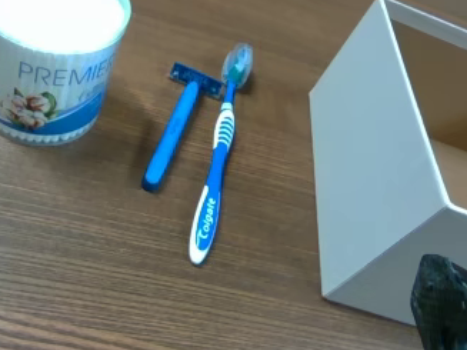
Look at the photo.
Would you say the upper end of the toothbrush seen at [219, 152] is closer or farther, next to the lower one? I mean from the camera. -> farther
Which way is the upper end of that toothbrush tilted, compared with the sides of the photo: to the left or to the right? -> right
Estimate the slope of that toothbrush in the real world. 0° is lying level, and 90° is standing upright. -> 1 degree
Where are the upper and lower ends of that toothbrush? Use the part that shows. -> [240, 43] and [198, 265]
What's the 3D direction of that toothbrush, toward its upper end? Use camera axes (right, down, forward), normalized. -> [0.12, -0.77, 0.63]
